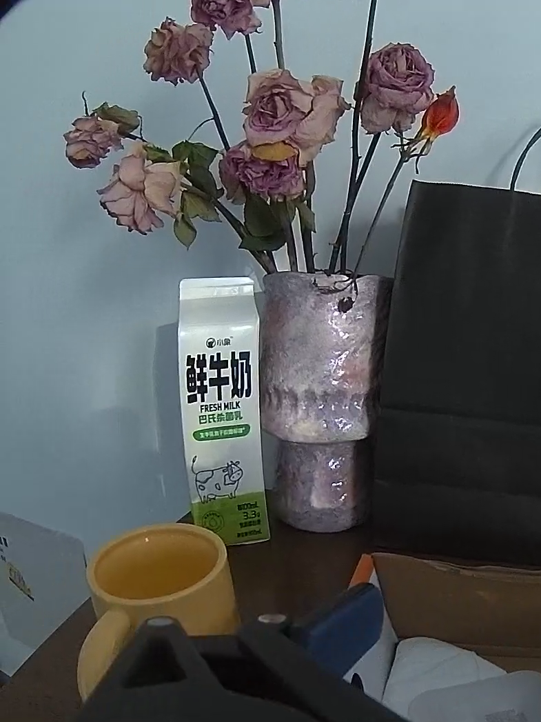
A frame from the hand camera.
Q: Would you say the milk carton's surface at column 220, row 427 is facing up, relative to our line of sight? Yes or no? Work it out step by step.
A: Normal (right, down, forward): x=0.19, y=0.12, z=-0.98
Result: no
